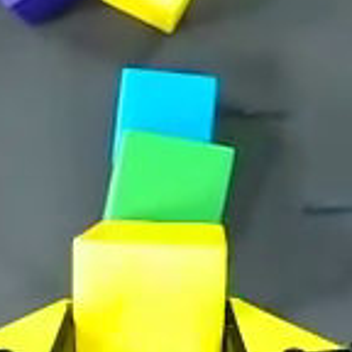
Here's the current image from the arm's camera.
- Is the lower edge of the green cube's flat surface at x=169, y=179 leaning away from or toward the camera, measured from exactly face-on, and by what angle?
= 6 deg away
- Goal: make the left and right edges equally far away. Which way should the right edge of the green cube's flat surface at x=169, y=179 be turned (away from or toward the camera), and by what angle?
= turn it 1 deg toward the camera
